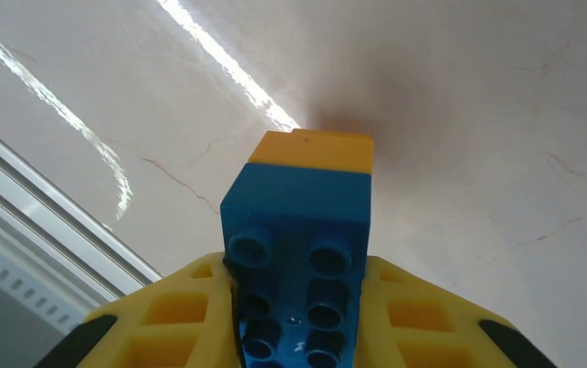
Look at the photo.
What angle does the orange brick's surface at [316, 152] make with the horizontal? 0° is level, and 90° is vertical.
90 deg
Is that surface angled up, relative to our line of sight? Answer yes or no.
yes
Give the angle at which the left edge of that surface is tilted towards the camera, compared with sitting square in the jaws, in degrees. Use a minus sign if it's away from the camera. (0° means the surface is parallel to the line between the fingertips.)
0
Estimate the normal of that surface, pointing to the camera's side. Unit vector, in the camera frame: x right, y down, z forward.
[0.00, -0.84, -0.54]
